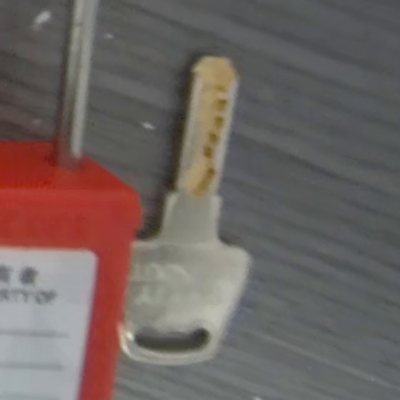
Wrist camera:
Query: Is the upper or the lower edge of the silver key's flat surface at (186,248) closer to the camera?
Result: The upper edge.
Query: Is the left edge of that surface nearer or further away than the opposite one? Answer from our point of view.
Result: Nearer.
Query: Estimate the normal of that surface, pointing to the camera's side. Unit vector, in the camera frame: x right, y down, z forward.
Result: x=0.59, y=0.37, z=-0.72
